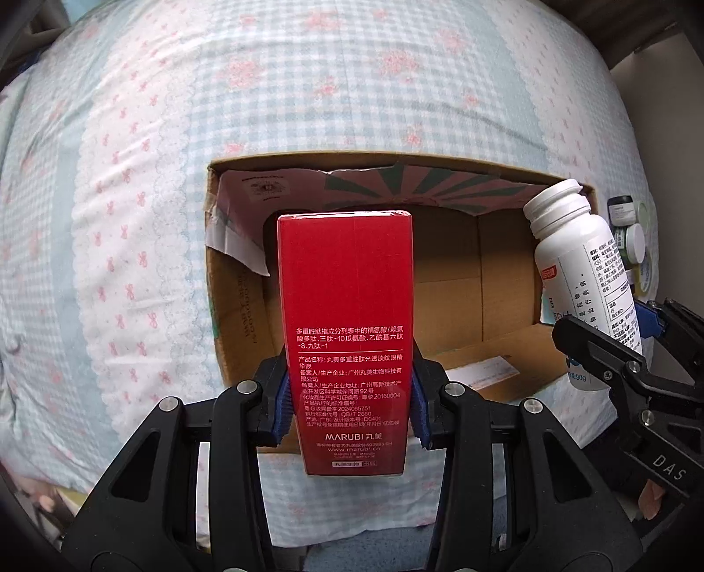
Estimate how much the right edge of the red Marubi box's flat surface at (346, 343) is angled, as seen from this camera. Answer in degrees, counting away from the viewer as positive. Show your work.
Normal (right, down, forward): (0.00, 0.15, -0.99)
Result: -1
